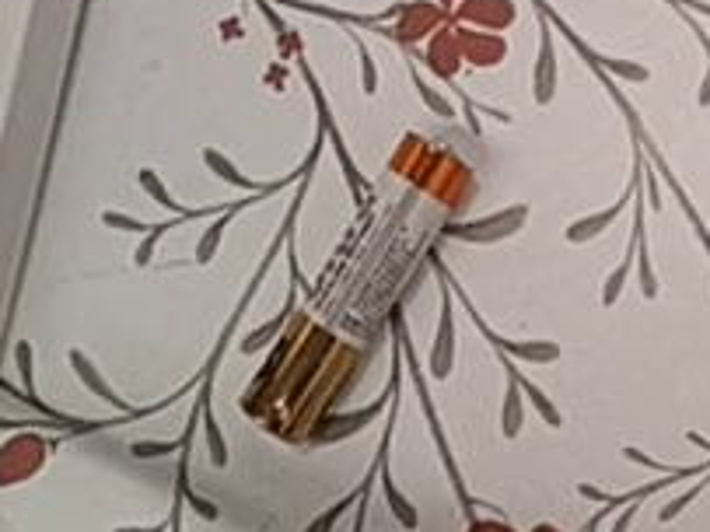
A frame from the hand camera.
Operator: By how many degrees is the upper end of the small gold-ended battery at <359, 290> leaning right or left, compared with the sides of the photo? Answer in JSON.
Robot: {"direction": "right", "degrees": 31}
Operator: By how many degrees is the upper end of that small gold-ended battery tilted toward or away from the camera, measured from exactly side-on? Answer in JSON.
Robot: {"direction": "toward", "degrees": 7}
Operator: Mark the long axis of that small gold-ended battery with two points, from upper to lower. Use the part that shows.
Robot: <444, 146> and <270, 432>
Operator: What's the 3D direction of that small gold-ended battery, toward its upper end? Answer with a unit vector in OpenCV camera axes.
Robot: [0.52, -0.85, -0.11]
